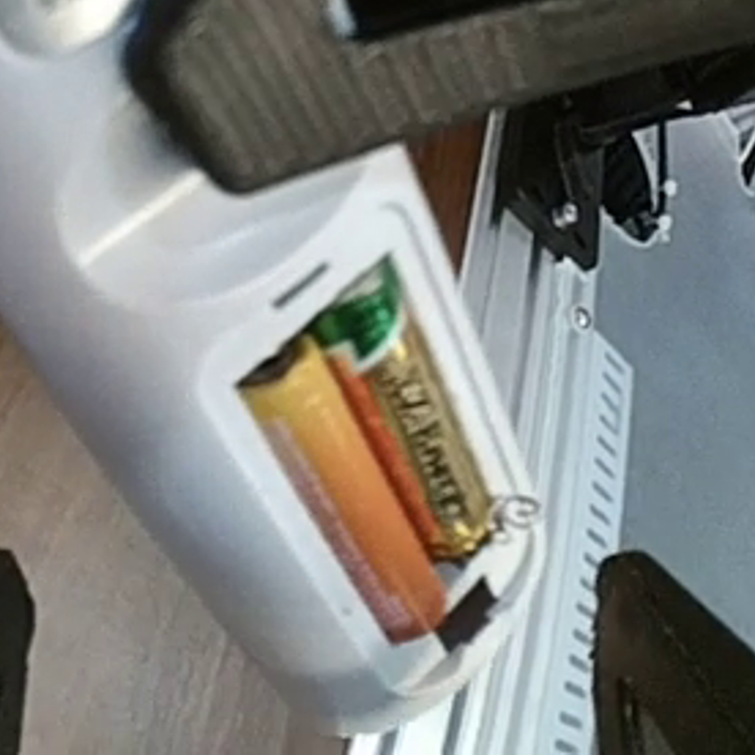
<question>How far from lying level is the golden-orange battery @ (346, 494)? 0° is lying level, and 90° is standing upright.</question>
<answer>15 degrees</answer>
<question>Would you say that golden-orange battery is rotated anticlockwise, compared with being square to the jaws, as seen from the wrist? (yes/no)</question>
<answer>yes</answer>
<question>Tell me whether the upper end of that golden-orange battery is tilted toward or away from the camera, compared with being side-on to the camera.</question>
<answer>toward</answer>
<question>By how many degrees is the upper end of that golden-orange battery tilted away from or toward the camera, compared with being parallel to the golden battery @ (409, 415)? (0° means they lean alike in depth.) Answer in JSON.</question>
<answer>{"direction": "toward", "degrees": 1}</answer>
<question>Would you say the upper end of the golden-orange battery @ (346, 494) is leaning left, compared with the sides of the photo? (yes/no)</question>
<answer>yes</answer>
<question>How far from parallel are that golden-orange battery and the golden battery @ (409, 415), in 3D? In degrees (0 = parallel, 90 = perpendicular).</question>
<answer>1 degree</answer>
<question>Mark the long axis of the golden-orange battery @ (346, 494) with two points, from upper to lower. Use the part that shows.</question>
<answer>(270, 353) and (425, 633)</answer>
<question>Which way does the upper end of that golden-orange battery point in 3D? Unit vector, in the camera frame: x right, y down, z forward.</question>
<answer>x=-0.35, y=-0.74, z=-0.57</answer>
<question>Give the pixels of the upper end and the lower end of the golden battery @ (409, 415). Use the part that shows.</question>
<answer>(348, 274) and (470, 556)</answer>
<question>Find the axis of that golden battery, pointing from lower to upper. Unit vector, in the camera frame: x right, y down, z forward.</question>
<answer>x=-0.34, y=-0.76, z=-0.56</answer>
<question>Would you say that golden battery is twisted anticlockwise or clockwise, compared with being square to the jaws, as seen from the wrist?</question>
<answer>anticlockwise</answer>
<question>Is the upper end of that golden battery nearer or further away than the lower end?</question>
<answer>nearer</answer>
